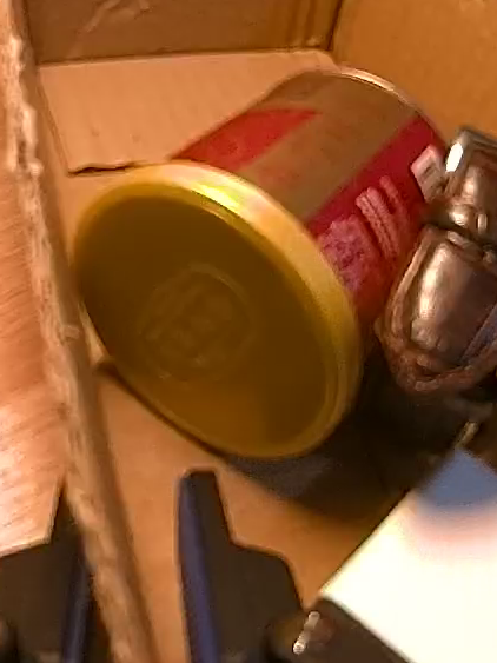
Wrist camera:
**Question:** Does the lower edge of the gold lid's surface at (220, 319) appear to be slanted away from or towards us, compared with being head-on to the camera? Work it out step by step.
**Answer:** Normal (right, down, forward): [-0.48, 0.55, -0.68]
Result: away

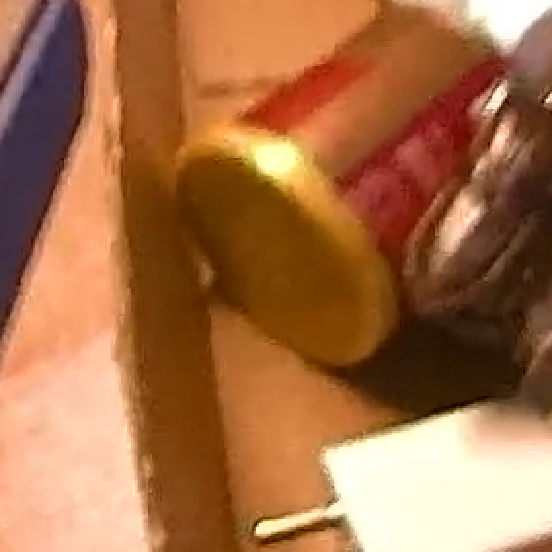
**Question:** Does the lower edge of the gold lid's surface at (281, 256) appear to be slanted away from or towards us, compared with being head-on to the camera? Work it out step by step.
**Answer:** Normal (right, down, forward): [-0.68, 0.59, -0.44]
Result: away

